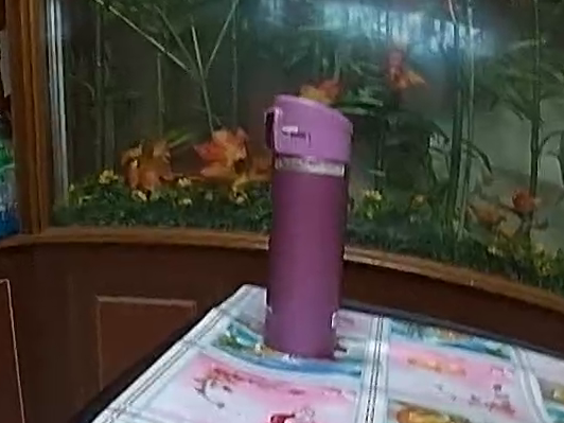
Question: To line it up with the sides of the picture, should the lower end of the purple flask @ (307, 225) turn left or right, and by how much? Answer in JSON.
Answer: {"turn": "right", "degrees": 3}

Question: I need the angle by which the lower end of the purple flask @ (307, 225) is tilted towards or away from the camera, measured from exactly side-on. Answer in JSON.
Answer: {"direction": "away", "degrees": 7}

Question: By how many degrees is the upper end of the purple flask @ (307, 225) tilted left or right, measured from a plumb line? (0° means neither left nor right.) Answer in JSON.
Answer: {"direction": "left", "degrees": 3}

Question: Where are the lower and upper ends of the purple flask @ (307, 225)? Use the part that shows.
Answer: (297, 356) and (313, 97)

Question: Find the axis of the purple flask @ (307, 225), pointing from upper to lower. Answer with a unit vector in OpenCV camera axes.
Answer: x=-0.07, y=0.99, z=0.09

